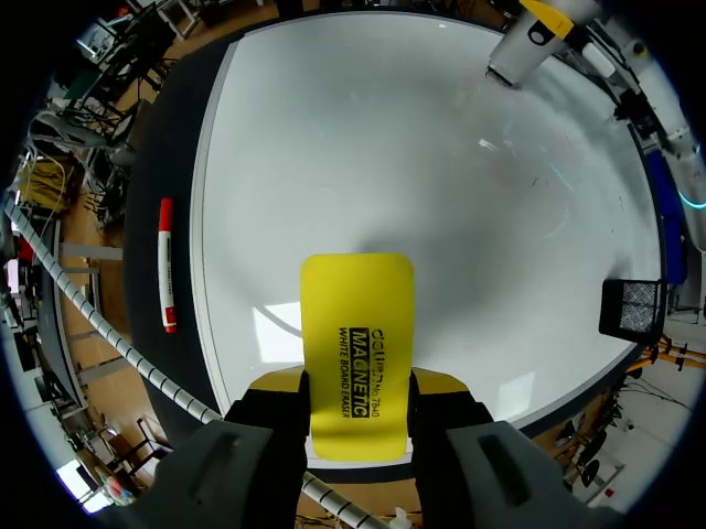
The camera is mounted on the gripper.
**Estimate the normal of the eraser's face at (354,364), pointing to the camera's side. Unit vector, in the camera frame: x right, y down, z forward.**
x=0.00, y=-0.08, z=-1.00

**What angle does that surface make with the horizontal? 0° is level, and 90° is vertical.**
4 degrees.

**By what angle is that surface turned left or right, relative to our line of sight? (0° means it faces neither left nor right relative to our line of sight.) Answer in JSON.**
{"direction": "right", "degrees": 1}

